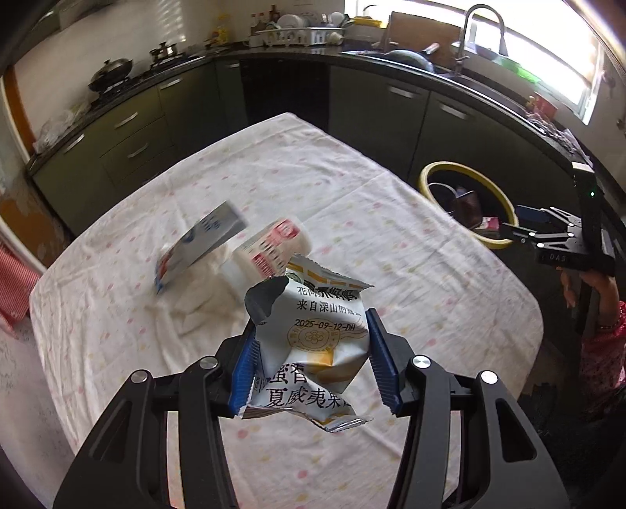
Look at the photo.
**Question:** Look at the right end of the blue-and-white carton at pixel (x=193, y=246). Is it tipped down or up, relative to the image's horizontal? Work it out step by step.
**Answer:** Ends: right (x=239, y=210); left (x=150, y=283)
Result: Up.

